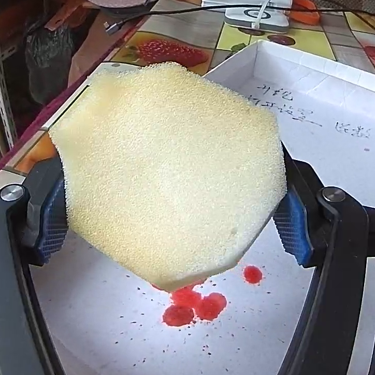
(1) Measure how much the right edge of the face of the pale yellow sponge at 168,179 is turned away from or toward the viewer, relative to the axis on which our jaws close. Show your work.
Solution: Normal (right, down, forward): (0.08, -0.26, -0.96)
Line between the fingertips: (1.00, -0.01, 0.06)
Result: away by 1 degree
